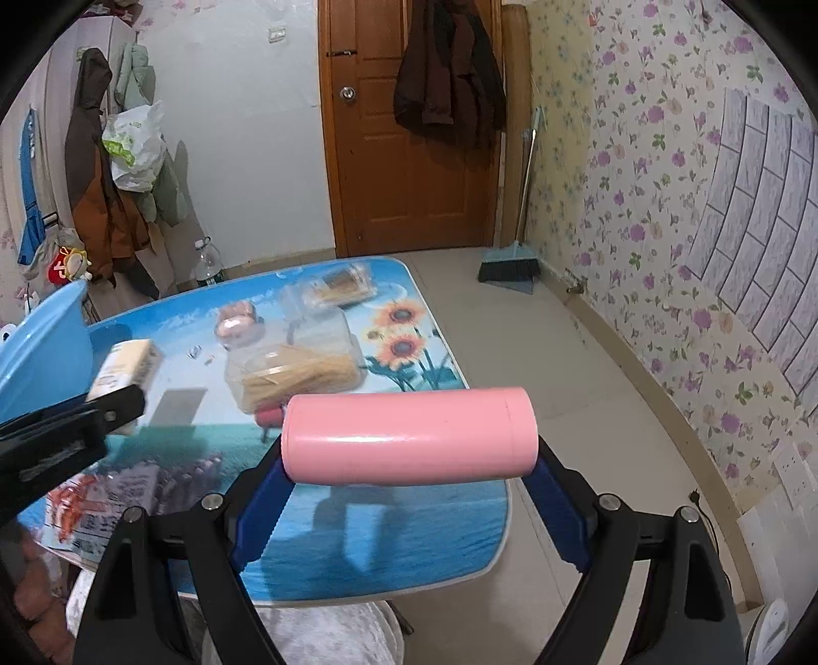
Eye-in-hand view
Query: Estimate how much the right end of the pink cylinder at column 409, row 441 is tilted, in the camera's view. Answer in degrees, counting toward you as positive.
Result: 0
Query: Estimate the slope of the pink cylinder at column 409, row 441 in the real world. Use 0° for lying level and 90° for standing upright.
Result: 0°
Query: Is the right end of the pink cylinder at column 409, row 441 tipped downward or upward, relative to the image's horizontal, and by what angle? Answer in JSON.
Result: {"direction": "up", "degrees": 2}
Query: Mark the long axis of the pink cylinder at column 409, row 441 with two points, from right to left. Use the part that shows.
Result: column 537, row 432 and column 281, row 439
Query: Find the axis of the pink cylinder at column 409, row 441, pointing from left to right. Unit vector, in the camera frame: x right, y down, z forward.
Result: x=1.00, y=-0.03, z=0.00
